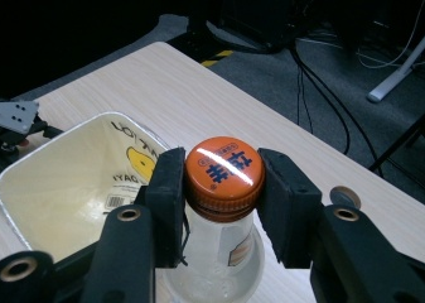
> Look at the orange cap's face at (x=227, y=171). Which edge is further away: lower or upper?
the upper edge
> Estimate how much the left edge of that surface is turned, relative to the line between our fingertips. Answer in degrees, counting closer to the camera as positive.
1
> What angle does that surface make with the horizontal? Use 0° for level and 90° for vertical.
4 deg
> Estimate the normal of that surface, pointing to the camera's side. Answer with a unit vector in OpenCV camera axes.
[0.06, -0.65, -0.75]
